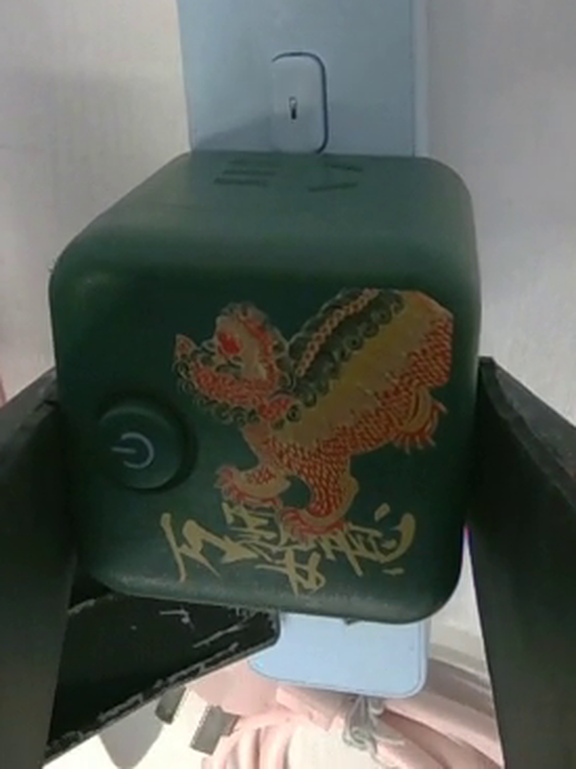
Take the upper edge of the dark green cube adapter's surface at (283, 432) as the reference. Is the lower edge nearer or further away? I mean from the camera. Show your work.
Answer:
Normal (right, down, forward): [-0.16, 0.42, -0.89]
Result: further away
